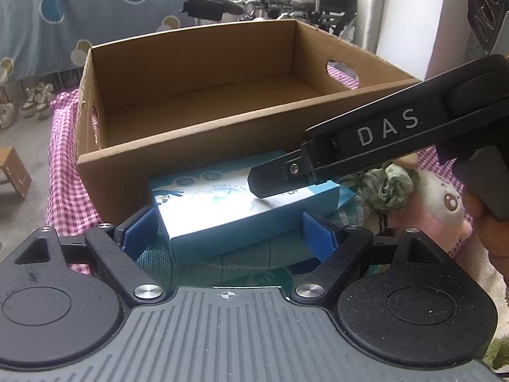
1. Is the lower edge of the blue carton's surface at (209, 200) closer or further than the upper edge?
closer
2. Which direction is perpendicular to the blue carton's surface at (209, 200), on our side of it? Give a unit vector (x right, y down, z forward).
(0.05, -0.82, -0.56)
